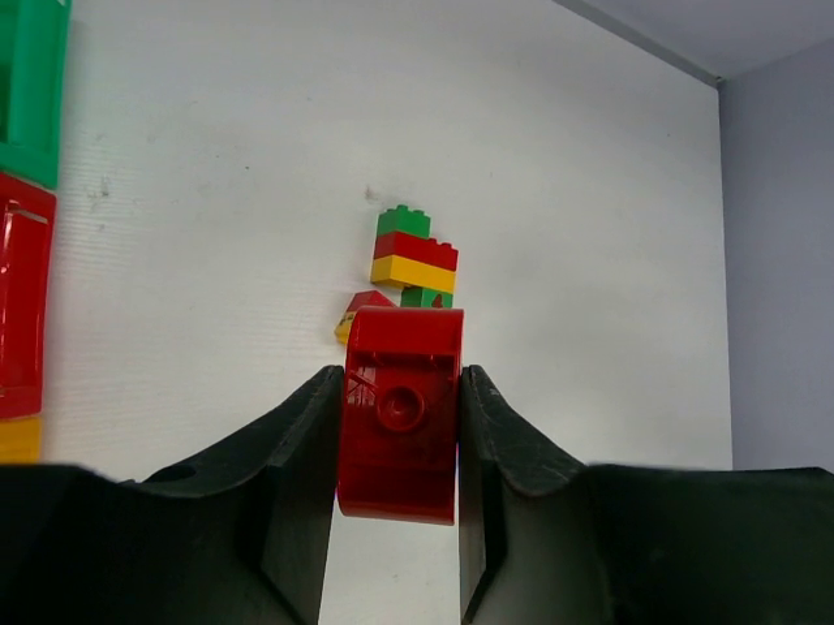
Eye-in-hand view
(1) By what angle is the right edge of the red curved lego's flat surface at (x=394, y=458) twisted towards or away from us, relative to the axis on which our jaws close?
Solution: 3° towards
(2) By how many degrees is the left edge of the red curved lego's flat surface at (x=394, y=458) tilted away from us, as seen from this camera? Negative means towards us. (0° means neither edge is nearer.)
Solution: 5
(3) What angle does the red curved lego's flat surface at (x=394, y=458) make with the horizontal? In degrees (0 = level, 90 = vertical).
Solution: 38°
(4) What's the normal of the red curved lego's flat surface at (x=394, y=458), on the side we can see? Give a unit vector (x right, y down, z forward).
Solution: (-0.05, -0.20, -0.98)
